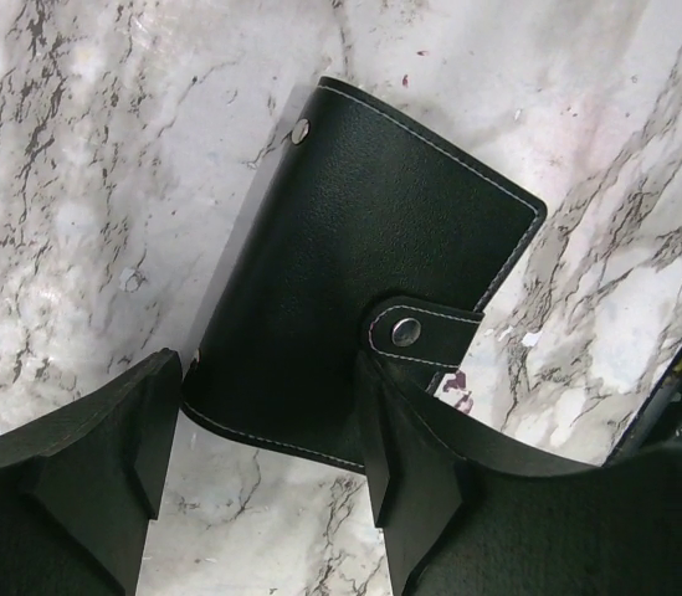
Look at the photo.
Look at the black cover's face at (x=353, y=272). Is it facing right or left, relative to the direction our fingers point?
right

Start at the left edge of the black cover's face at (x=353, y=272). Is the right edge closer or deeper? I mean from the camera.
deeper

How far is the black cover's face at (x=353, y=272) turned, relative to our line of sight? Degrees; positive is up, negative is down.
-15

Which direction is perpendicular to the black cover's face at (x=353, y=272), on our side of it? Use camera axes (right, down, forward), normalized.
[0.29, 0.29, -0.91]

